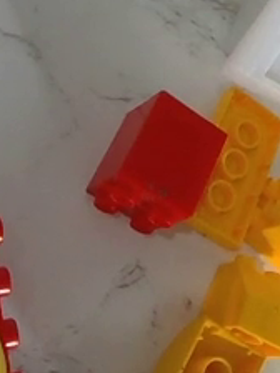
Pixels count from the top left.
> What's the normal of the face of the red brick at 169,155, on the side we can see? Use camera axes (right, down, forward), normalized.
x=0.40, y=-0.20, z=-0.89
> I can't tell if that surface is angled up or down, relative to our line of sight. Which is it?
Up
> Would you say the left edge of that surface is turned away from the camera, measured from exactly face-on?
No
